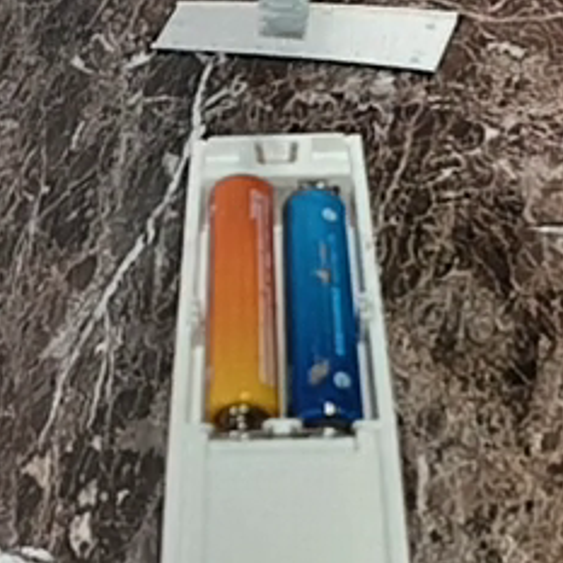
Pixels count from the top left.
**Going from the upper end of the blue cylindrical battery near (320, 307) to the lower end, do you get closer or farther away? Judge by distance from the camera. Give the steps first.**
Ends: lower (323, 427); upper (316, 187)
Axis, upper to lower (right, down, forward): [-0.01, 0.76, -0.65]
Result: Closer.

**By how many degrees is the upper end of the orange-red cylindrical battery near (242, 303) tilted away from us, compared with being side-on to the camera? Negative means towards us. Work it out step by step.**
Ends: upper (239, 177); lower (245, 428)
Axis, lower to upper (right, down, forward): [-0.05, -0.75, 0.66]
Result: 41

